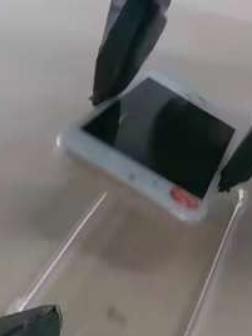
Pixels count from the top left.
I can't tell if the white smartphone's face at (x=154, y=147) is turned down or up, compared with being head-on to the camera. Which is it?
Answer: up
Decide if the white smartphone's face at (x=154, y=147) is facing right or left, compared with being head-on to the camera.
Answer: right
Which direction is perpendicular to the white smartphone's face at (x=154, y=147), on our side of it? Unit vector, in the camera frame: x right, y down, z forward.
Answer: x=0.31, y=-0.79, z=-0.53
